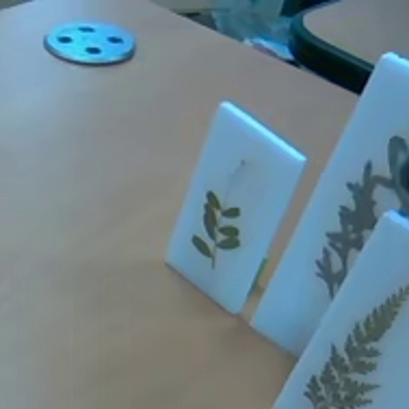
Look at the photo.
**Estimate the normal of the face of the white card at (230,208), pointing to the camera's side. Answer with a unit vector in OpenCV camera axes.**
x=-0.65, y=0.07, z=-0.75

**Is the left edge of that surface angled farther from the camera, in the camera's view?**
Yep

